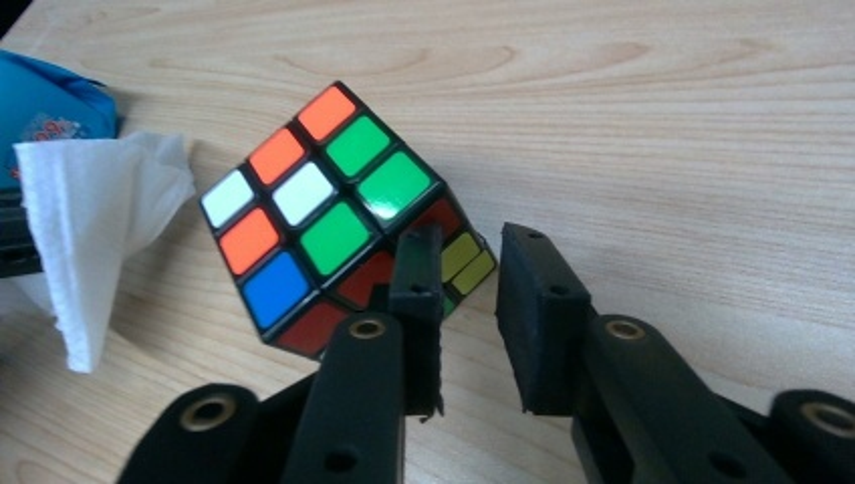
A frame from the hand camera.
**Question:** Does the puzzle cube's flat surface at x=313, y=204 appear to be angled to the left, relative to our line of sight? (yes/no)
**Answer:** yes

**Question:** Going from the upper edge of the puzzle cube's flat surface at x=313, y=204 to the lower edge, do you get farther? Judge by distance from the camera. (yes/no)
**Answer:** no

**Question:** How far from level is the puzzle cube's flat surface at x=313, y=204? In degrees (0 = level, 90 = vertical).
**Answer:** 7 degrees

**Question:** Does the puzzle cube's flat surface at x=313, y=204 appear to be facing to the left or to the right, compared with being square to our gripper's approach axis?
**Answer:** to the left

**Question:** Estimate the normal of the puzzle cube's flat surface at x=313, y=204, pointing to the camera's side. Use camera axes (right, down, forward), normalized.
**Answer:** (-0.23, -0.42, -0.88)

